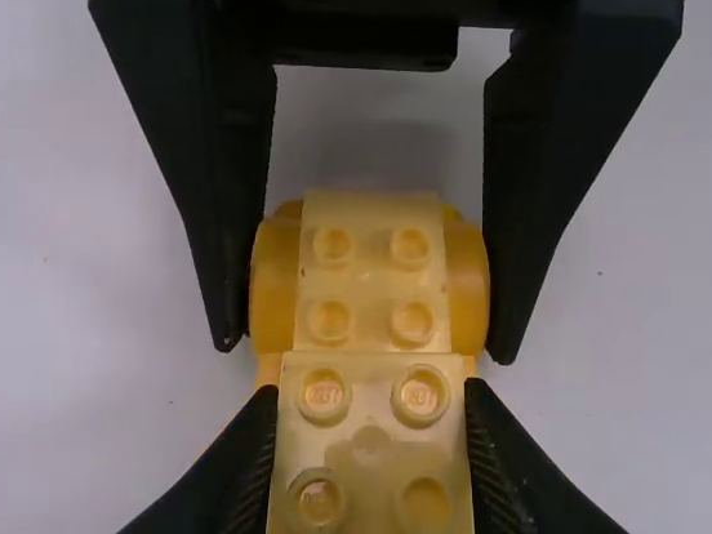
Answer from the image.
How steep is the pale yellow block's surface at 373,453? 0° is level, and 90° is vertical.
2 degrees
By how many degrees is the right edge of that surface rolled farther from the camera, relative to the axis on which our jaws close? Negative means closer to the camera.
1
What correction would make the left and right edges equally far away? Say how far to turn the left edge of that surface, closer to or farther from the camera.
turn it farther from the camera by 2 degrees
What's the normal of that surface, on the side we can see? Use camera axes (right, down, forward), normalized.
(0.00, -0.34, -0.94)
